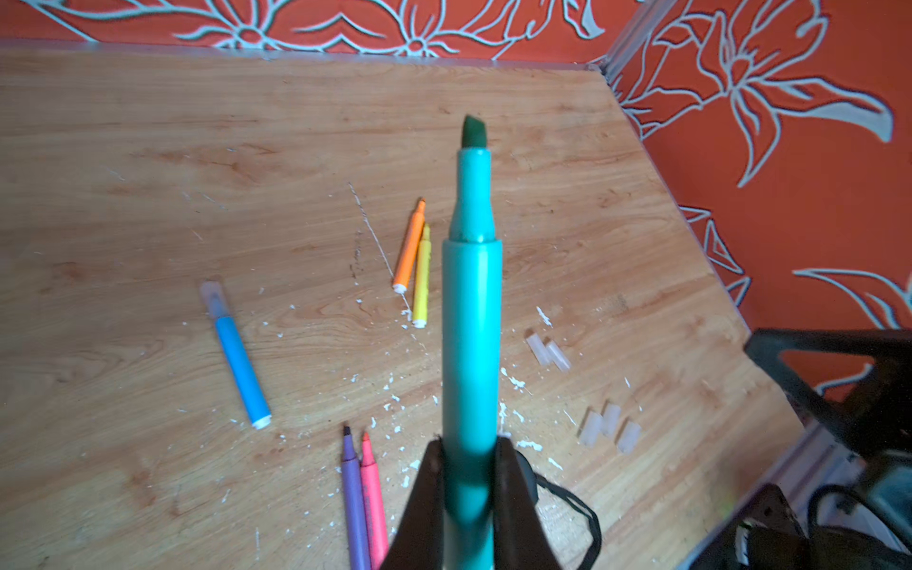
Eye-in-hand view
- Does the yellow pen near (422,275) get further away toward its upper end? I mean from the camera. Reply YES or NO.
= YES
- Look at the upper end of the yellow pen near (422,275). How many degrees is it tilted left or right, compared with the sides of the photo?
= right by 4°
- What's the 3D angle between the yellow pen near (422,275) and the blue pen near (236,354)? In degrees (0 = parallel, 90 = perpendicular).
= 33°
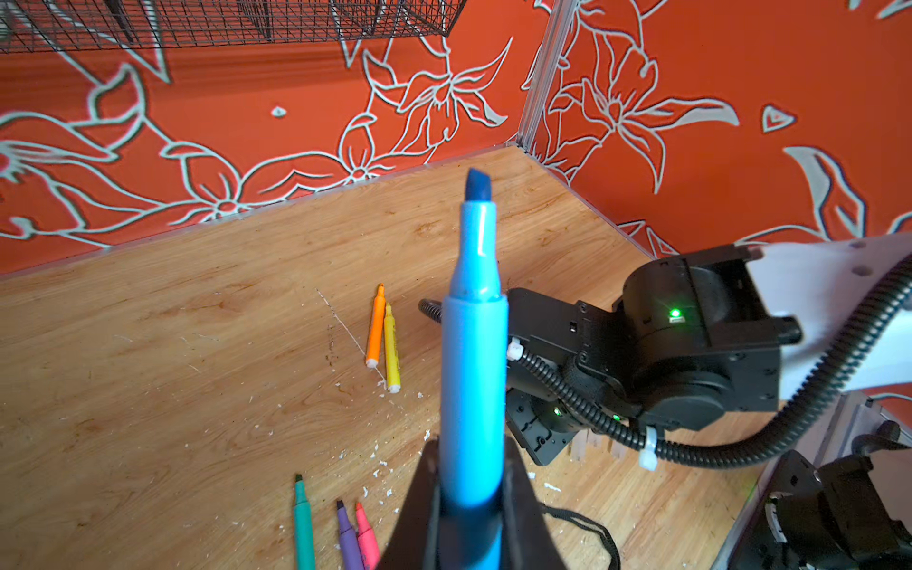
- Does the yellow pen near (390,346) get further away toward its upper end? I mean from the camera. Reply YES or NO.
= YES
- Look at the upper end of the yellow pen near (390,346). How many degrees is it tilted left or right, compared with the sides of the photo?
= left by 4°
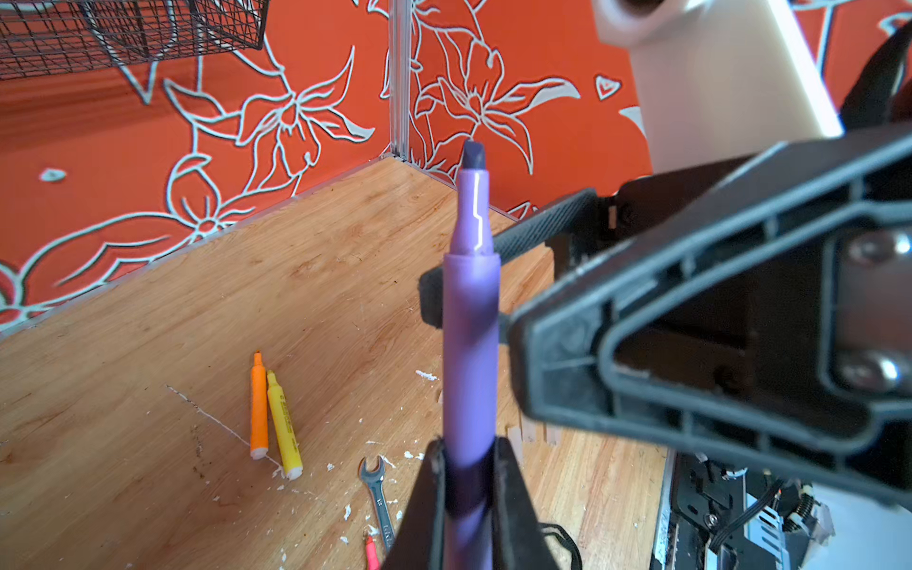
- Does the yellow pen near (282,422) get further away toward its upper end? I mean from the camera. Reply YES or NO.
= YES
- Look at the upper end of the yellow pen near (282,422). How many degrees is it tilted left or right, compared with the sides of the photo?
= left by 13°
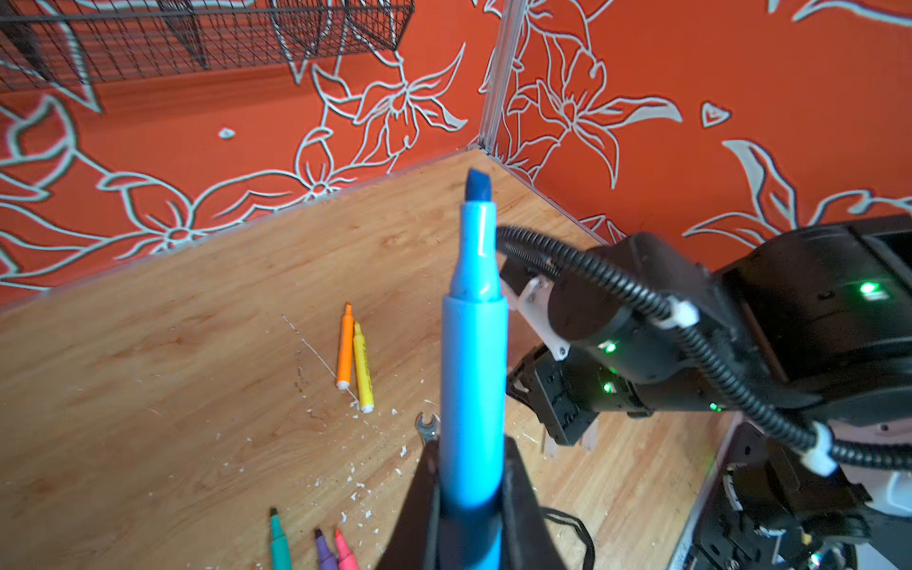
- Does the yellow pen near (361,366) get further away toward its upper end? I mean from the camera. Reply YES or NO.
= YES
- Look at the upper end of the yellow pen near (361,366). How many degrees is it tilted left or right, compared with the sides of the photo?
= left by 7°
